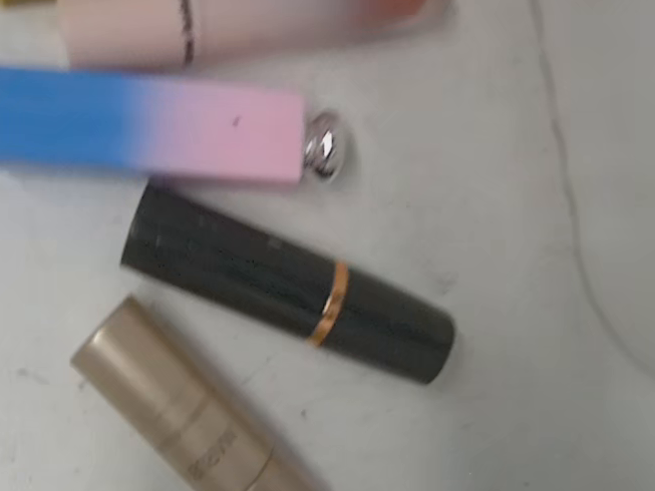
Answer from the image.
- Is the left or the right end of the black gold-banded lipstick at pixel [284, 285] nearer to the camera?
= the left end
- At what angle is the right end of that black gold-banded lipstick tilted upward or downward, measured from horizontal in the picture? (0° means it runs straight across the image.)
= downward by 23°
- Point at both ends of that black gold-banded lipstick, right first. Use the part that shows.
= [449, 355] and [132, 221]
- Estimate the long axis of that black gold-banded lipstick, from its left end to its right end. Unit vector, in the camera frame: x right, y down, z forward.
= x=0.89, y=0.37, z=0.27
